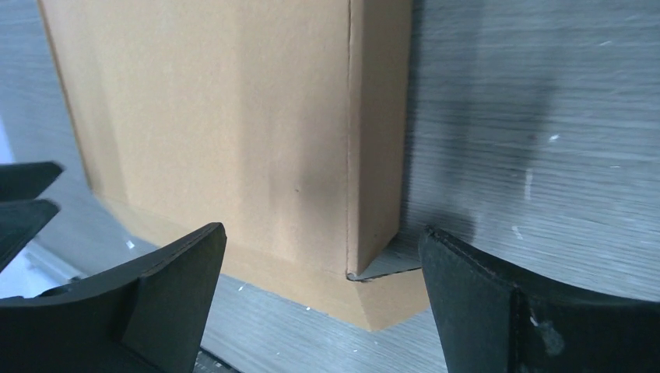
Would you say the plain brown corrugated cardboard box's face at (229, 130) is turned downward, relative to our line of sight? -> Yep
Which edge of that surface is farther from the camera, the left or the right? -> Left
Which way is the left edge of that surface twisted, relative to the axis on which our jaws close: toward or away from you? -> Away
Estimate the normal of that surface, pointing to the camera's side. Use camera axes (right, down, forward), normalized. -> (-0.51, 0.28, -0.81)
